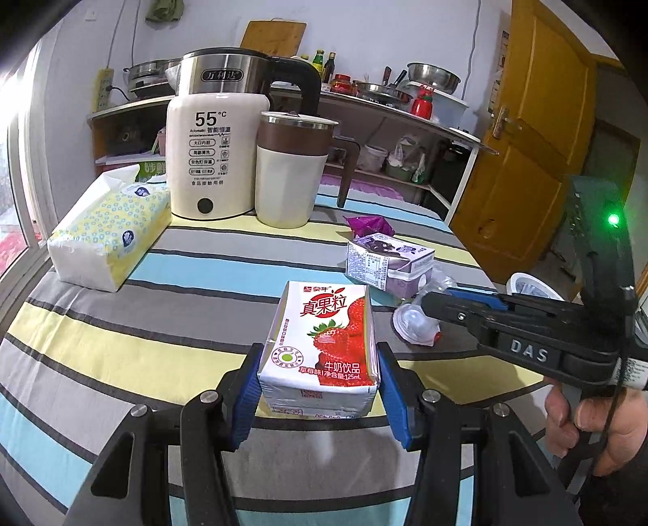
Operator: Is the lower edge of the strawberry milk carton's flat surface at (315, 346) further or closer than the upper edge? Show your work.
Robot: Normal (right, down, forward): (0.03, -0.84, -0.54)
Result: closer
